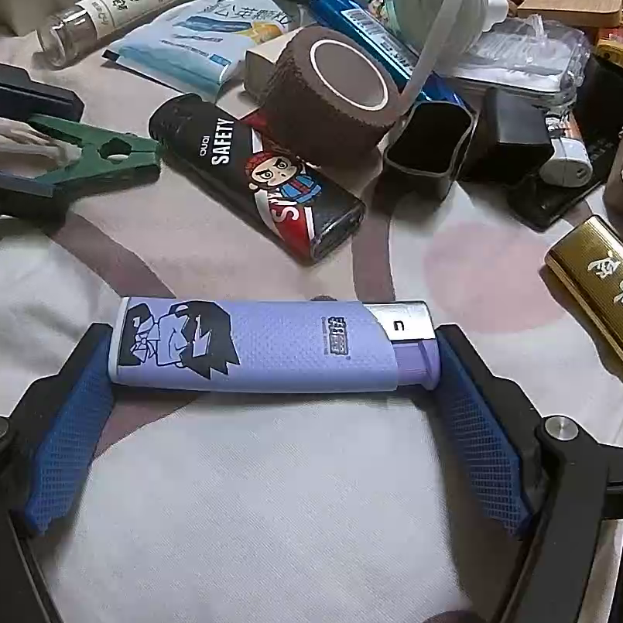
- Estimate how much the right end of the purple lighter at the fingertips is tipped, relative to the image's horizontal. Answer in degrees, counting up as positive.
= -1
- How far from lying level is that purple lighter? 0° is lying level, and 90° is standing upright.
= 1°.
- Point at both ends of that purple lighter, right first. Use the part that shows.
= (439,347) and (109,338)
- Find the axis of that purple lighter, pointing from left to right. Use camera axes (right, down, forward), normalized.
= [1.00, 0.02, 0.08]
